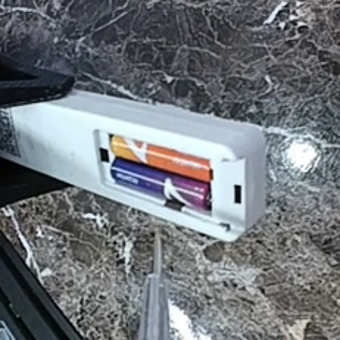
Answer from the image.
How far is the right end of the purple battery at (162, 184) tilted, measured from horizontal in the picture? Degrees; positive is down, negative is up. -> 17
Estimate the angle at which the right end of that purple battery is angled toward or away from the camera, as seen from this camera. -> toward by 34 deg
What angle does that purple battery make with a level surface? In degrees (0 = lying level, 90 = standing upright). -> 3 deg
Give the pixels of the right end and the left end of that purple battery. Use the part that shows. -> (212, 199) and (111, 168)
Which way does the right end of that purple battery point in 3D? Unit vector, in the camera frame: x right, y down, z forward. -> (0.81, 0.23, -0.54)
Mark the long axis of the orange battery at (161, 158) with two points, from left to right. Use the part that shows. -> (110, 144) and (213, 173)
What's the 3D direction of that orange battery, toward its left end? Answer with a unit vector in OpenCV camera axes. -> (-0.81, -0.24, 0.53)
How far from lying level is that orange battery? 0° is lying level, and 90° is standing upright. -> 4 deg
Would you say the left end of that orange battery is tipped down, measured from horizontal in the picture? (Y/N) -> N
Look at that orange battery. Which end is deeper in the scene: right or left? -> left
